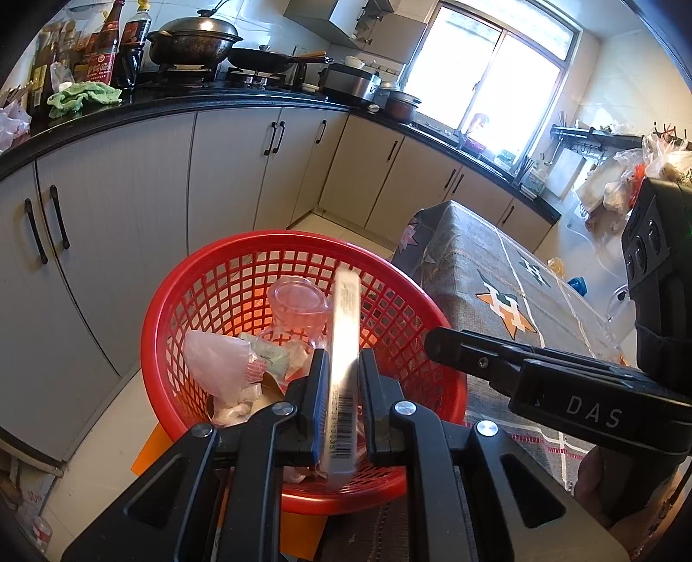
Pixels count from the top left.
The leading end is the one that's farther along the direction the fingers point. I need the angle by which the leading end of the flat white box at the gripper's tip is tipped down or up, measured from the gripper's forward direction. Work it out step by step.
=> Ends: upper 348,264; lower 336,491
Axis, lower to upper (right, down, forward): (0.04, -0.84, 0.54)
Fingers: (-0.02, -0.24, 0.97)
Result: 43° up.
